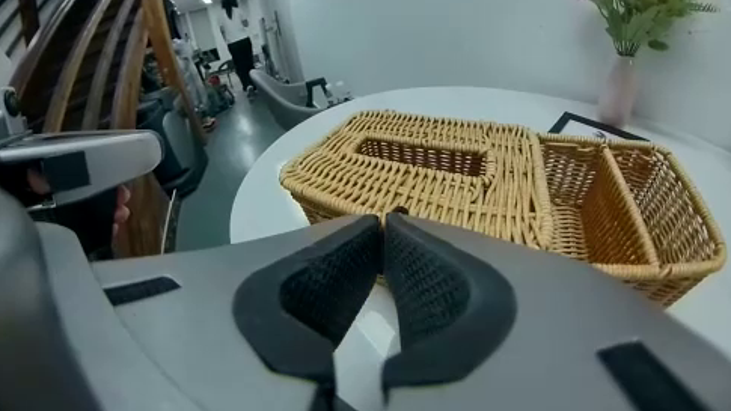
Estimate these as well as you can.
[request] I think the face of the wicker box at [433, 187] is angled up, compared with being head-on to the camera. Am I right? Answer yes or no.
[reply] Yes.
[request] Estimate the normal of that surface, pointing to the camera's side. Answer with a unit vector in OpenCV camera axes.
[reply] [-0.15, -0.64, -0.75]
